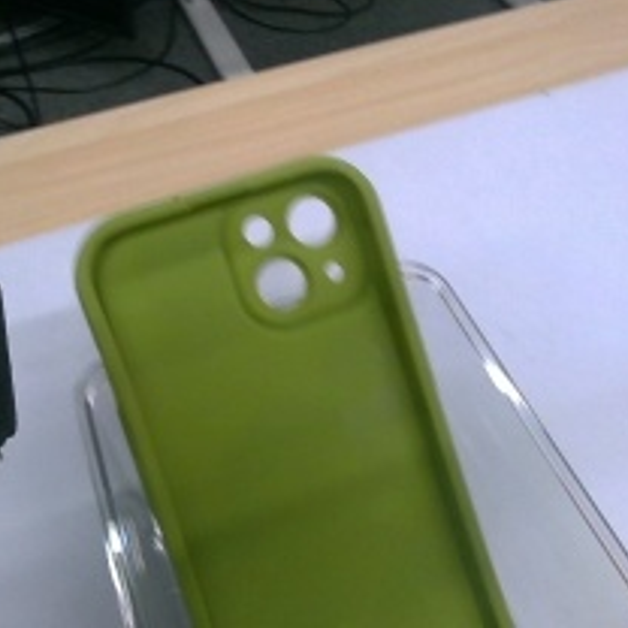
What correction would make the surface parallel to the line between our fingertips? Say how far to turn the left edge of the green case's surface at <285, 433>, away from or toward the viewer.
turn it away from the viewer by 9°
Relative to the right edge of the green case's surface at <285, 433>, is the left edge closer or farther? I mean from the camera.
closer
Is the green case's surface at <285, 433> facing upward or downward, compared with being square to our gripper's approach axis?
upward
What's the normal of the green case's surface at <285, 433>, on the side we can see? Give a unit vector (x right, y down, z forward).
(0.22, -0.01, -0.98)
